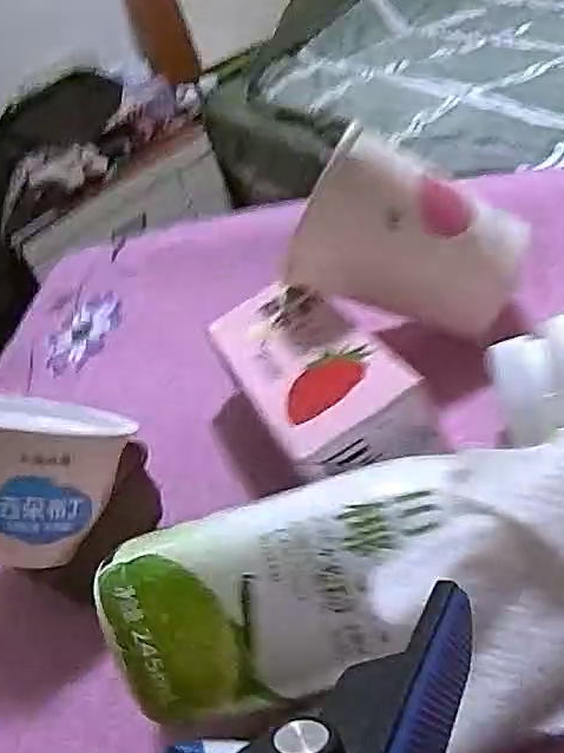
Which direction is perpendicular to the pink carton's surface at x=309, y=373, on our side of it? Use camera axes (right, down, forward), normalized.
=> (-0.45, -0.74, -0.51)
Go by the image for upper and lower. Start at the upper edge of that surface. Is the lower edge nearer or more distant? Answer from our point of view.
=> nearer
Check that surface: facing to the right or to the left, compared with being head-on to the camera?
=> left
